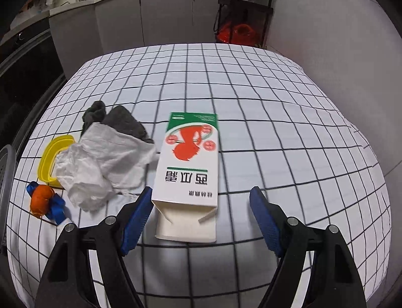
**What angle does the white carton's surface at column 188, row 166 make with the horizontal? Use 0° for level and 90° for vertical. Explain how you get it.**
Normal (right, down, forward): x=0.06, y=-0.57, z=-0.82
Up: x=0.03, y=-0.55, z=-0.83
Result: 2 degrees.

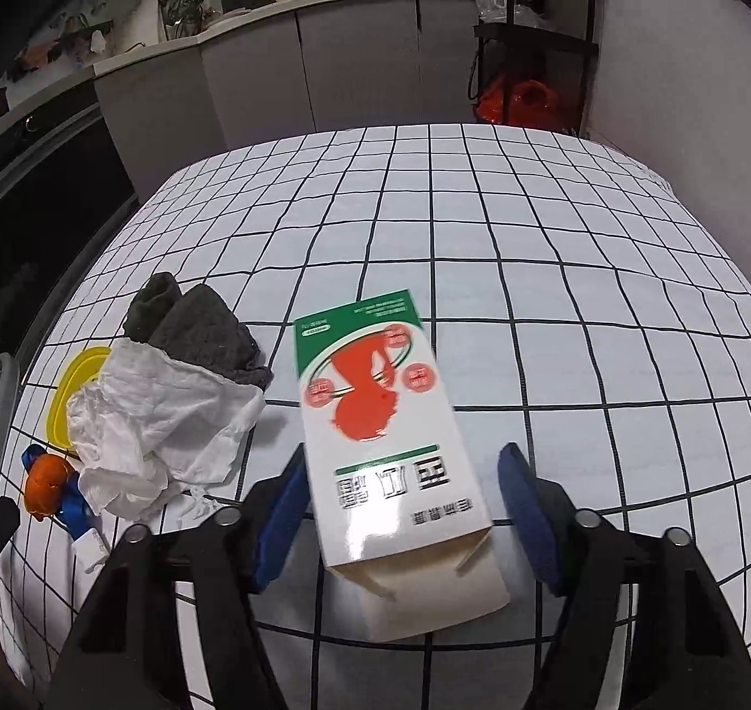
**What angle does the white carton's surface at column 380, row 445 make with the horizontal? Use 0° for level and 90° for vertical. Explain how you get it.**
Normal (right, down, forward): x=-0.15, y=-0.56, z=-0.82
Up: x=-0.13, y=-0.58, z=-0.80
Result: 2 degrees.

